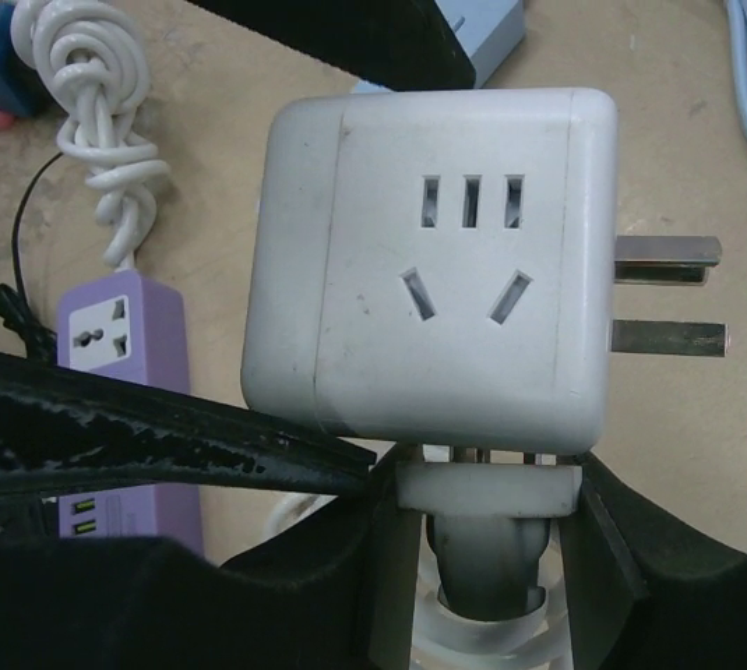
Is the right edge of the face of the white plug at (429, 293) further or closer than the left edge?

closer

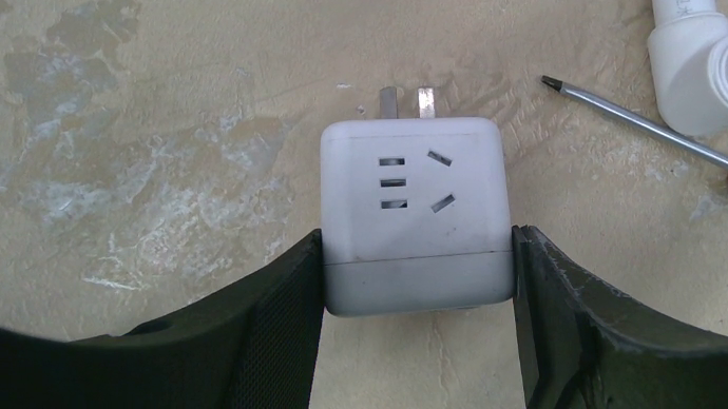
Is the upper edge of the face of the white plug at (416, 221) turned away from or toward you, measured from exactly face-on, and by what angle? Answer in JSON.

{"direction": "away", "degrees": 1}

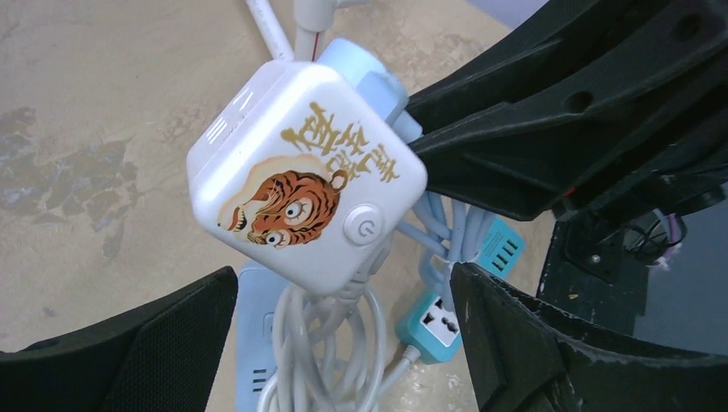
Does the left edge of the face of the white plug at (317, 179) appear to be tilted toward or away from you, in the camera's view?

toward

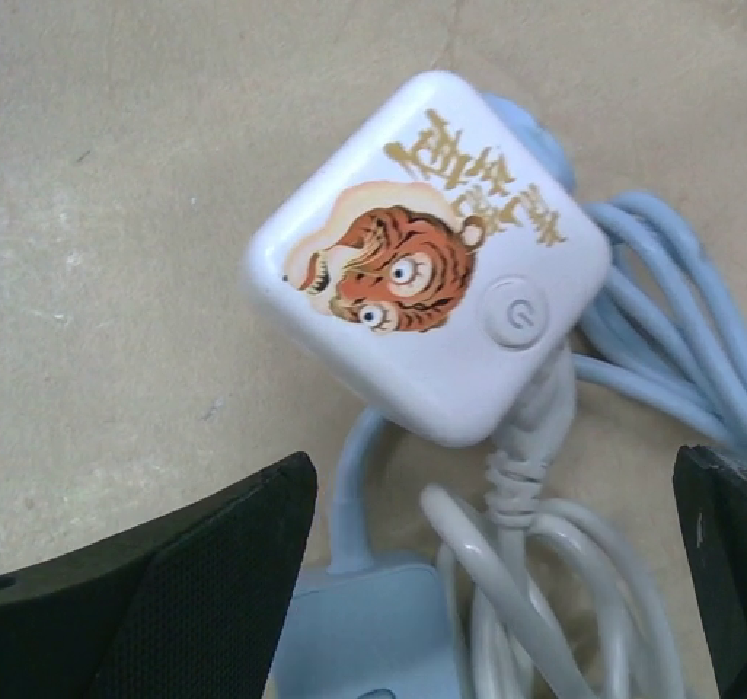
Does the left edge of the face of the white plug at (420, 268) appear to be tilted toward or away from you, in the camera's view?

toward

